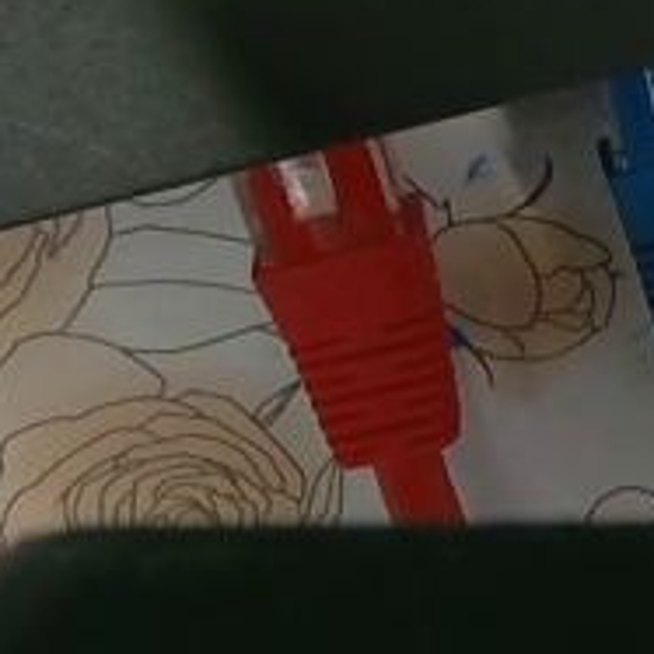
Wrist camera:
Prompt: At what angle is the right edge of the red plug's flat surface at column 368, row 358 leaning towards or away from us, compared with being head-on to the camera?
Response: 0 degrees

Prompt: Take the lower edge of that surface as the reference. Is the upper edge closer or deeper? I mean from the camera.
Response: closer

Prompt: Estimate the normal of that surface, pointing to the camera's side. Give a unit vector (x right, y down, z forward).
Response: [-0.02, 0.50, -0.87]

